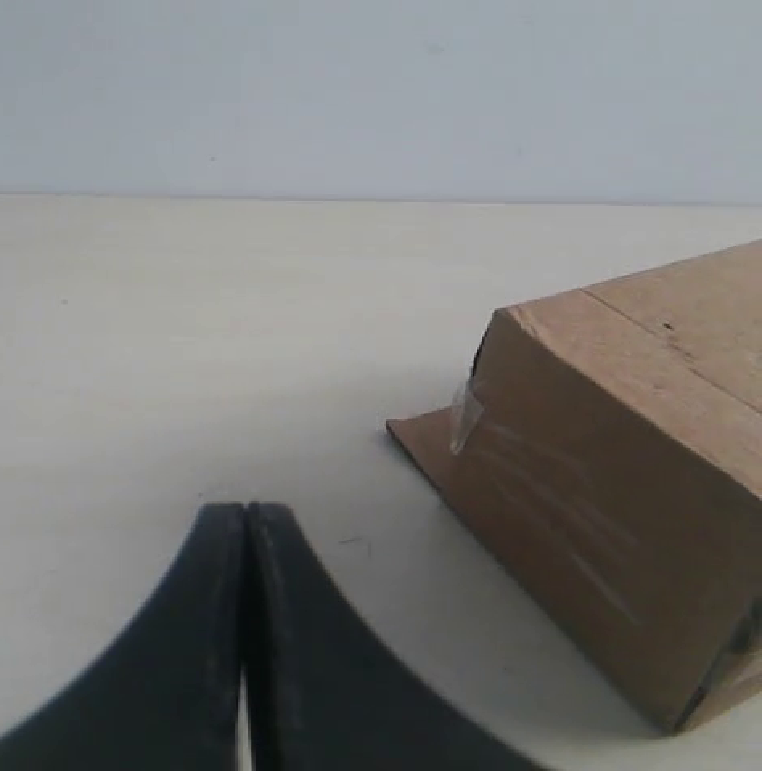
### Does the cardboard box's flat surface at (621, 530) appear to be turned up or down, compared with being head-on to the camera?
down

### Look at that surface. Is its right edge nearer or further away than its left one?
nearer

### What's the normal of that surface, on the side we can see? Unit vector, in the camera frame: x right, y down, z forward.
x=-0.83, y=0.17, z=-0.53

